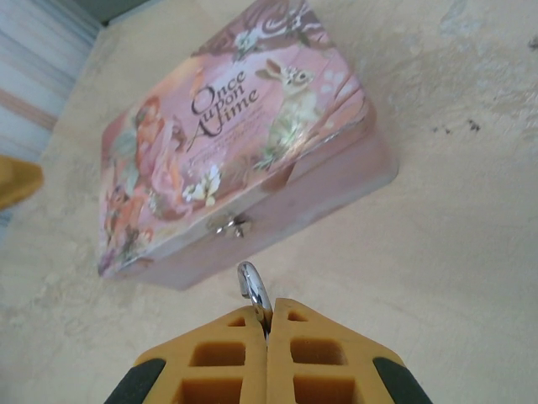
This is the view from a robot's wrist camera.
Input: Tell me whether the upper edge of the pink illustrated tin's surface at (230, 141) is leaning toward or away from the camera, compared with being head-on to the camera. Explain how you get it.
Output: Normal (right, down, forward): (-0.52, -0.34, -0.79)
Result: away from the camera
